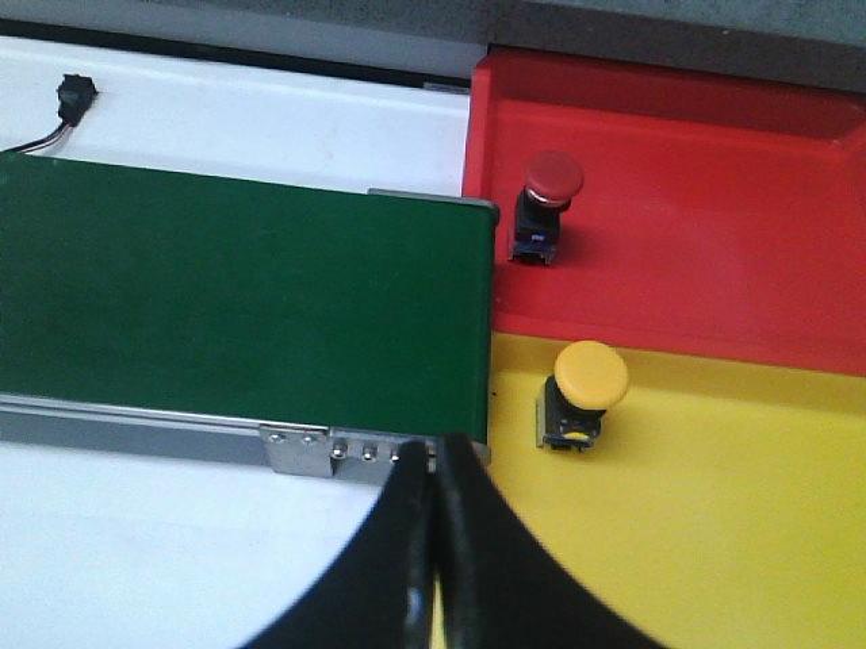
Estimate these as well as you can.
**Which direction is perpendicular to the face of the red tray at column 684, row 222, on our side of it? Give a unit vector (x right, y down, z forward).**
(0.08, -0.50, -0.86)

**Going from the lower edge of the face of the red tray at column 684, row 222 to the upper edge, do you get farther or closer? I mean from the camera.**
Farther

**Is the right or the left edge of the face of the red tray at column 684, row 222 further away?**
The right edge

